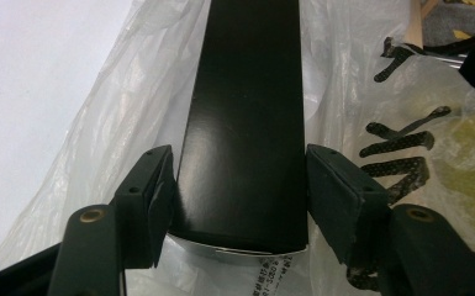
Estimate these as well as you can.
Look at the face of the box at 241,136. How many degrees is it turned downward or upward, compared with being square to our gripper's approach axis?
43 degrees up.
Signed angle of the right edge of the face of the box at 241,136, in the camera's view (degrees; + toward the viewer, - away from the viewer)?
-4
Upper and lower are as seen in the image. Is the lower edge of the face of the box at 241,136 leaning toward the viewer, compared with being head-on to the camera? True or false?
True.
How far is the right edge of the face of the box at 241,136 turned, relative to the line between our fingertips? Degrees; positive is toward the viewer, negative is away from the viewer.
2
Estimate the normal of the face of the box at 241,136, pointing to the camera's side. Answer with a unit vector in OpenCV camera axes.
(0.05, -0.42, -0.90)
